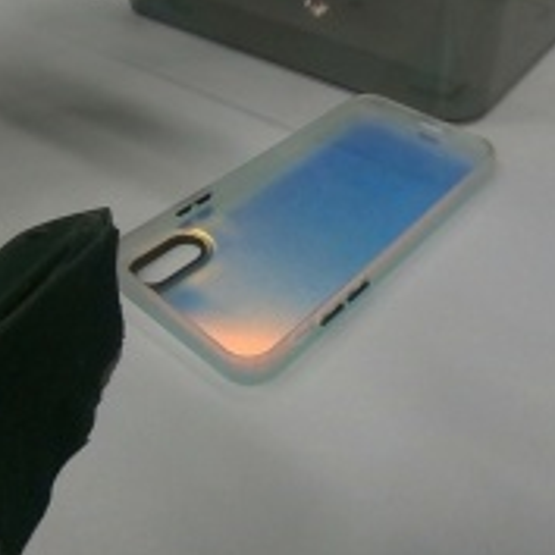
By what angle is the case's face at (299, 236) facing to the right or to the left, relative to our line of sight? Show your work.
Normal (right, down, forward): [-0.06, -0.68, -0.73]
Result: 3° to the left
